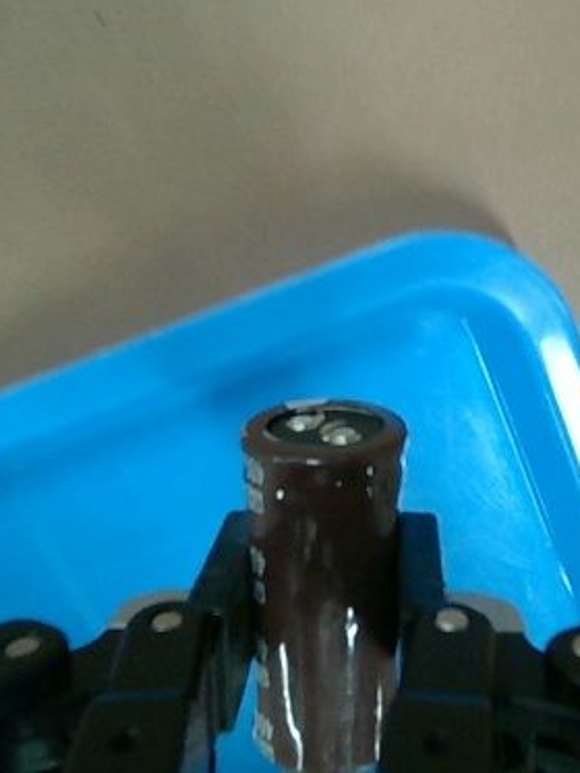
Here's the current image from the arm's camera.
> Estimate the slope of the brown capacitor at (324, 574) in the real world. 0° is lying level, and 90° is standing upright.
2°
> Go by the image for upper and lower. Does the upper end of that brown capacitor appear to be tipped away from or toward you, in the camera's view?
toward me
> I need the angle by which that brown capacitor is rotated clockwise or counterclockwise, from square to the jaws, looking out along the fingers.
2° clockwise
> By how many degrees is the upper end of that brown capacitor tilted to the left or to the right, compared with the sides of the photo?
0°
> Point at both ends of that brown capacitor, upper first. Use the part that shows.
(324, 400) and (324, 772)
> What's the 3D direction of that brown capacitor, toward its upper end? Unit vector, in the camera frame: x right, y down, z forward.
[-0.01, -0.97, -0.25]
